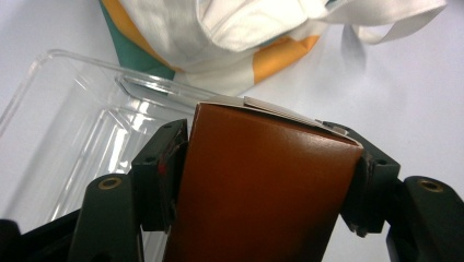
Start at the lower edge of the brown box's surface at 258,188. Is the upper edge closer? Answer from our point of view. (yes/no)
yes

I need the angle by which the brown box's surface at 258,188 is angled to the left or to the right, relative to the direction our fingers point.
2 degrees to the left

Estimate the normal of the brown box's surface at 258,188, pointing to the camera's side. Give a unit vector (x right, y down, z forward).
[-0.03, 0.14, -0.99]

